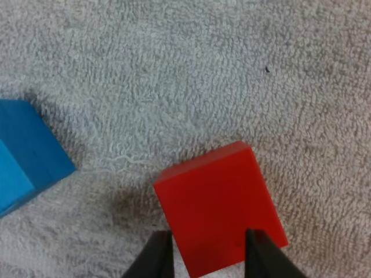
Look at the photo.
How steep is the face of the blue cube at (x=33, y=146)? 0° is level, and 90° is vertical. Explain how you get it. Normal (right, down, forward): [0.85, -0.51, -0.14]
Up: [-0.04, 0.10, -0.99]
Result: 87 degrees
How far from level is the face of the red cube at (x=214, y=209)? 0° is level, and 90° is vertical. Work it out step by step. Normal (right, down, forward): [-0.03, 0.08, -1.00]
Up: [-0.04, 0.10, -0.99]
Result: 1 degree
